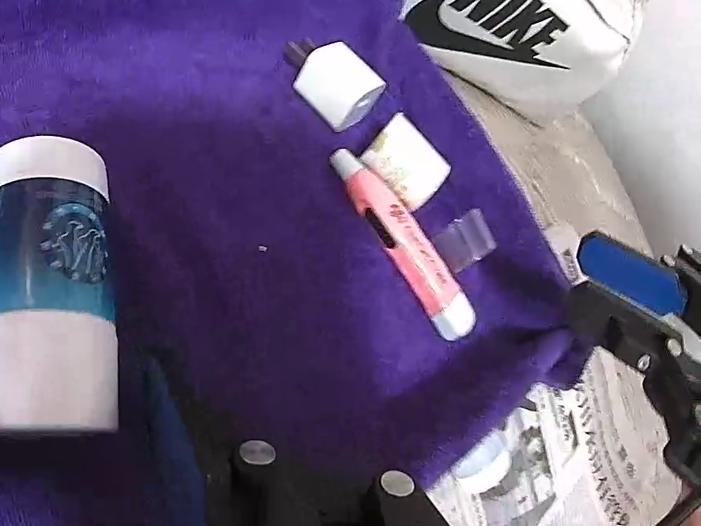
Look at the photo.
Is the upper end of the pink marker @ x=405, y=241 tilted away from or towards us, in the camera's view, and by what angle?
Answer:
4 degrees towards
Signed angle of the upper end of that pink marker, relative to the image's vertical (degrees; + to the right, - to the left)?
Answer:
-35
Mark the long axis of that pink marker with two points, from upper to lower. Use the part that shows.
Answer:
x=336, y=151 and x=464, y=336
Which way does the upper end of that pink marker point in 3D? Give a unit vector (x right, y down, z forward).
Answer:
x=-0.60, y=-0.80, z=-0.02
